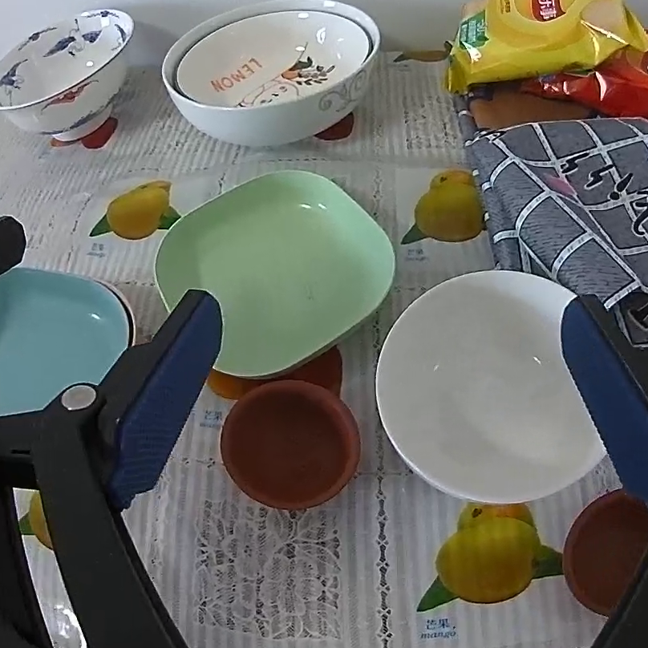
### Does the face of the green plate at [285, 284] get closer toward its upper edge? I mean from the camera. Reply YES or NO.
NO

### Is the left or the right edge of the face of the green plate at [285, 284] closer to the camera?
Right.

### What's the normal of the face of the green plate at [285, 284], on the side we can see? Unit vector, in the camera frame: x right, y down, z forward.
(-0.13, -0.47, -0.87)

